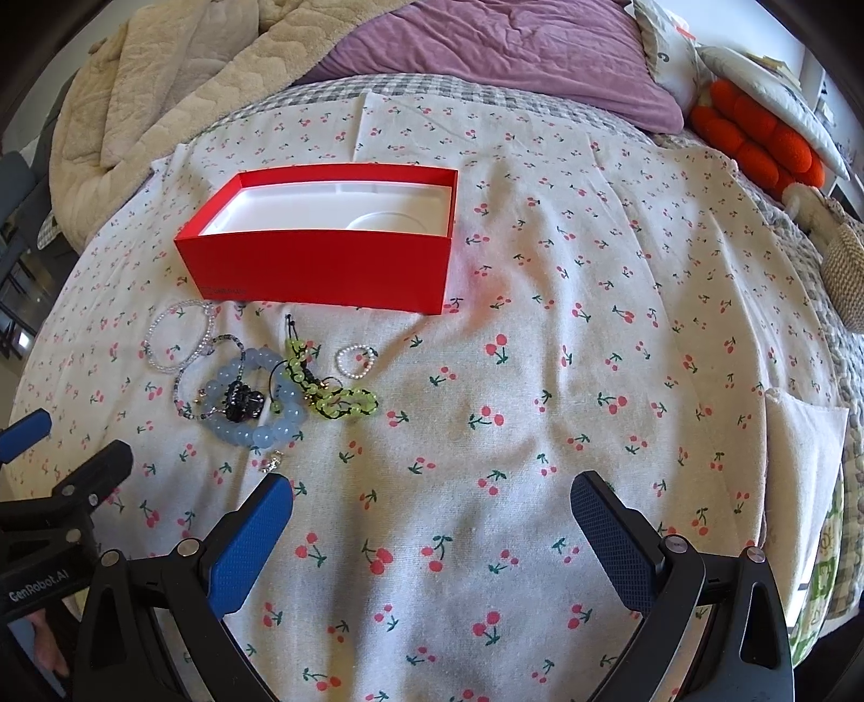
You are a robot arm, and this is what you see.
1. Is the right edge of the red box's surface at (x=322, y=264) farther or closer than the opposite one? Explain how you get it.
Normal (right, down, forward): x=-0.09, y=0.80, z=-0.59
Result: closer
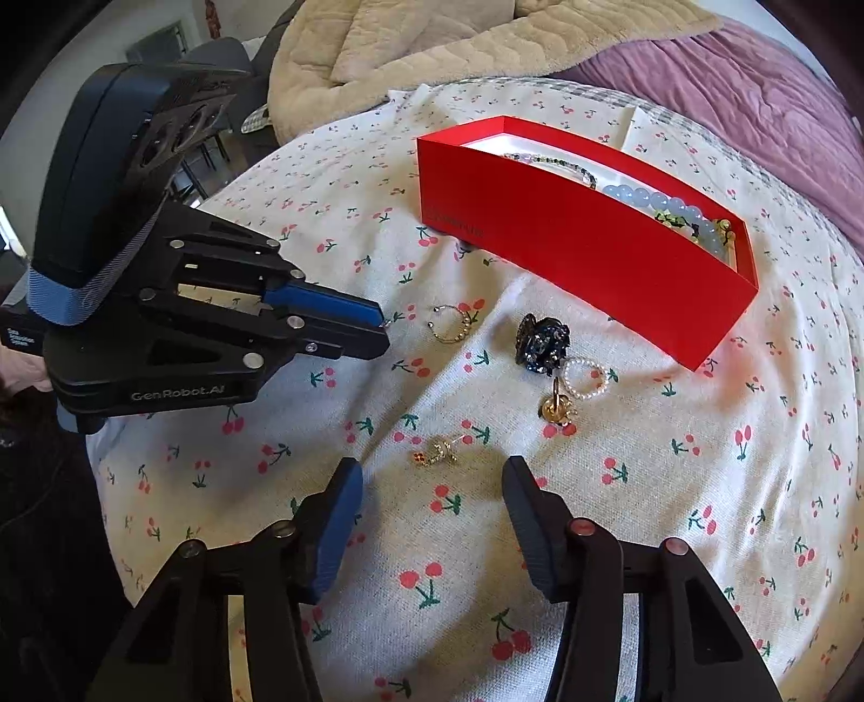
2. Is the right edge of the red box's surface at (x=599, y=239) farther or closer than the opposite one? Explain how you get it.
Normal (right, down, forward): x=-0.65, y=0.61, z=-0.45
Result: closer
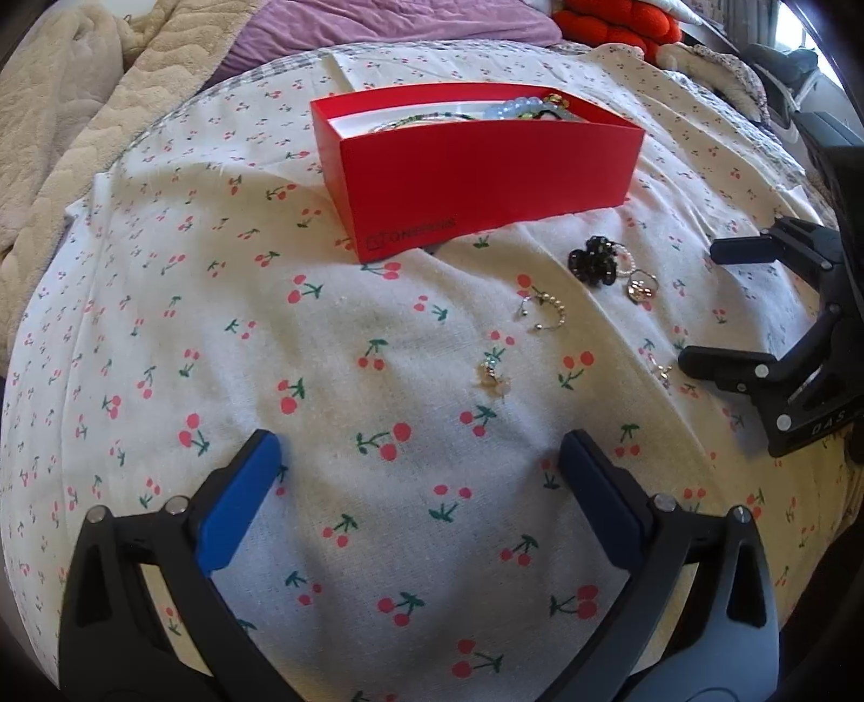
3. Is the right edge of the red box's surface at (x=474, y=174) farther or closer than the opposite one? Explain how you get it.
Normal (right, down, forward): x=0.40, y=0.75, z=-0.52
Result: farther
